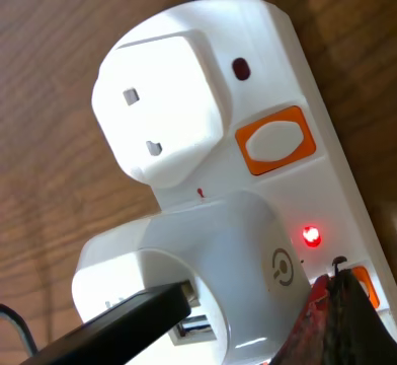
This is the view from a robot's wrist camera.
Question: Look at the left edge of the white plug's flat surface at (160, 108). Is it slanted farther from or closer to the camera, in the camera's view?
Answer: Farther.

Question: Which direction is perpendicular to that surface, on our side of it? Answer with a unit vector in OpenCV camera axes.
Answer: x=-0.63, y=0.20, z=-0.75

